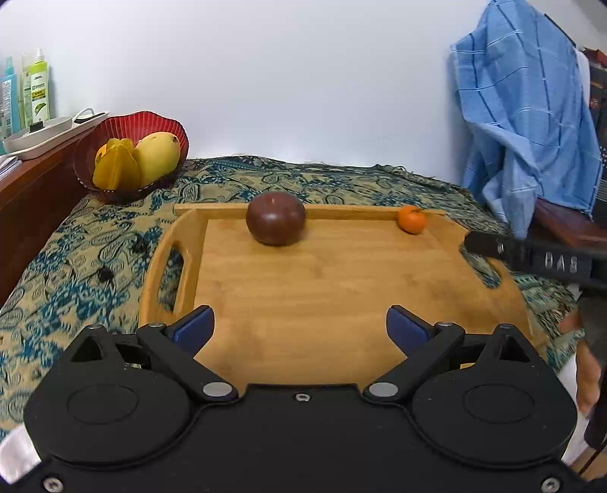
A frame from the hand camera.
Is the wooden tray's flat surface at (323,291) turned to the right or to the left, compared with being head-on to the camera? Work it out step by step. Normal (right, down, forward): [0.11, -0.79, -0.61]
Result: To the right
